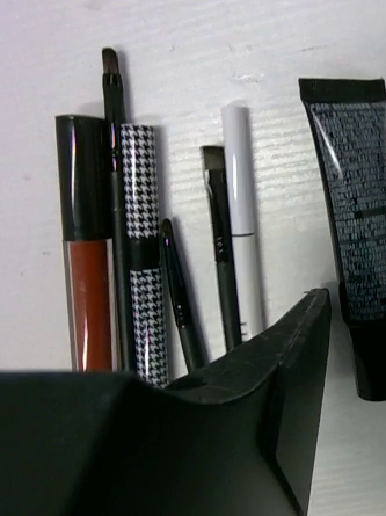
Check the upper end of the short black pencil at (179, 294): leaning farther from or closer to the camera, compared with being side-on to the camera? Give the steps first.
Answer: Ends: upper (162, 219); lower (197, 370)
Axis, lower to upper (right, down, forward): x=-0.21, y=-0.97, z=-0.12
Result: closer
